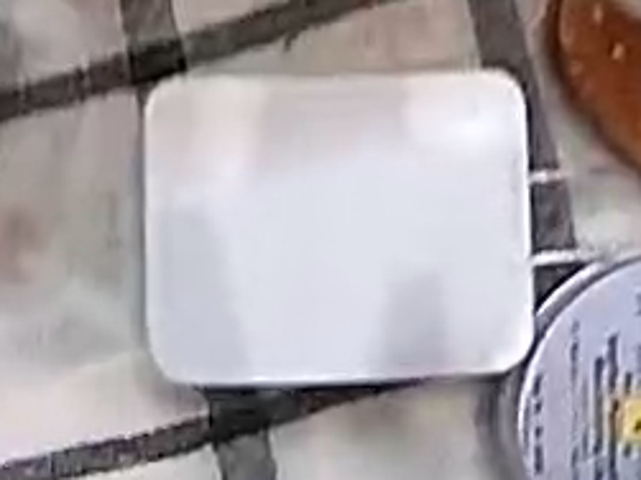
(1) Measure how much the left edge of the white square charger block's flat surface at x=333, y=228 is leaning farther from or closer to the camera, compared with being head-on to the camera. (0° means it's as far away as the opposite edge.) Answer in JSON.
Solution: {"direction": "closer", "degrees": 6}
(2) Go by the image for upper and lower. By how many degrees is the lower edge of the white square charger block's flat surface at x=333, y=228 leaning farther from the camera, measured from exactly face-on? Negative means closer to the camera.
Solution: 1
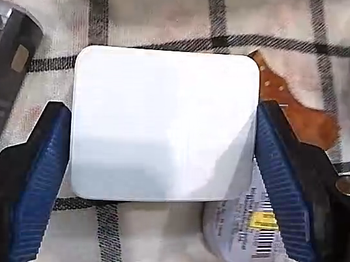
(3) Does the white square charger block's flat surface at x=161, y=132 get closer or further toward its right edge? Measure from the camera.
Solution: Further
